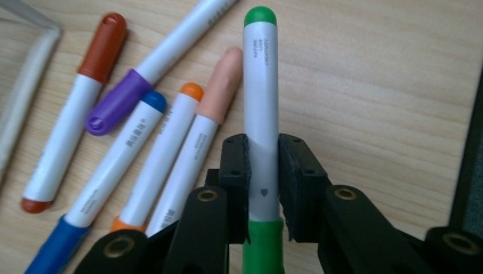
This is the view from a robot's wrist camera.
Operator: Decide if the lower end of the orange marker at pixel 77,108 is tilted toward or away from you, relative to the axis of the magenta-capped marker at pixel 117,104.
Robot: toward me
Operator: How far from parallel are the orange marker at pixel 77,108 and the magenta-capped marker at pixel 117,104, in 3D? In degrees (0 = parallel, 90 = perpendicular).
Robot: 24°
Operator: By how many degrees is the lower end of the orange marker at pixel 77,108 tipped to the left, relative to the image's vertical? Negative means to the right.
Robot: 24
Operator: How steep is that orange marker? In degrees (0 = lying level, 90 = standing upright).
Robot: 1°
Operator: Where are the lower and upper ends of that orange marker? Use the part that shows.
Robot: 31,212 and 119,14
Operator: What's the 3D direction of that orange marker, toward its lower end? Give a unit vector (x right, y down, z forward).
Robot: [-0.34, 0.93, -0.11]
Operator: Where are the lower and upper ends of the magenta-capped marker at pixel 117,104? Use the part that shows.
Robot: 90,133 and 142,77
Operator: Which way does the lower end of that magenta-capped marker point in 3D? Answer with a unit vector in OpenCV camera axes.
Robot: [-0.68, 0.73, -0.02]
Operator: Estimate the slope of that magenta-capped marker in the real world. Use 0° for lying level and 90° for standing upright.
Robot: 2°
